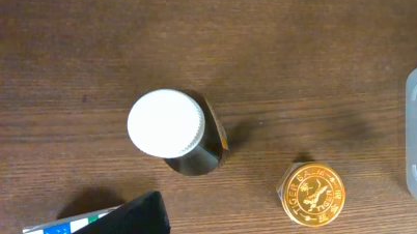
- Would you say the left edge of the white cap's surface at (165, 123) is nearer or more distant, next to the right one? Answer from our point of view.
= more distant
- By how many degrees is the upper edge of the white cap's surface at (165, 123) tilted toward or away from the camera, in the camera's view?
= away by 4 degrees
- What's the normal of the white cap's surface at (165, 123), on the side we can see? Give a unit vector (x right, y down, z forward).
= x=-0.08, y=-0.09, z=-0.99
